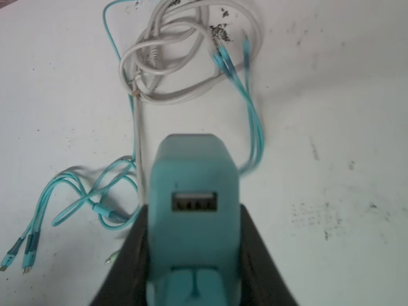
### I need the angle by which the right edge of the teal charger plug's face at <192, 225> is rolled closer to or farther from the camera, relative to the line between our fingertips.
1° closer.

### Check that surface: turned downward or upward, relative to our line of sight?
Down.

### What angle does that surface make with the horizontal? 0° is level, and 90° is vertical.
24°.

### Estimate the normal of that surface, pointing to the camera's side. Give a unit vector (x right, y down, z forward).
x=0.03, y=0.18, z=-0.98

